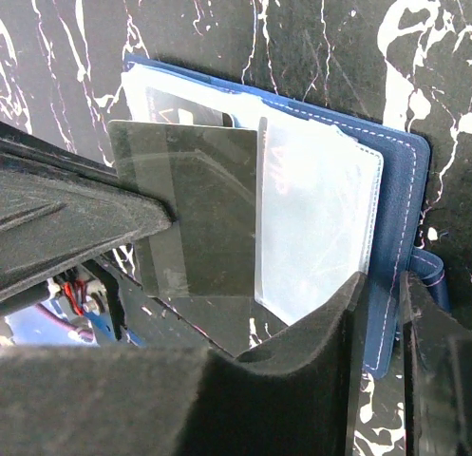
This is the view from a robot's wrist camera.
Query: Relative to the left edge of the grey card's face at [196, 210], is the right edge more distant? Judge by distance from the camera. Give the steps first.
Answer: Normal (right, down, forward): (-0.16, 0.48, -0.86)
Result: nope
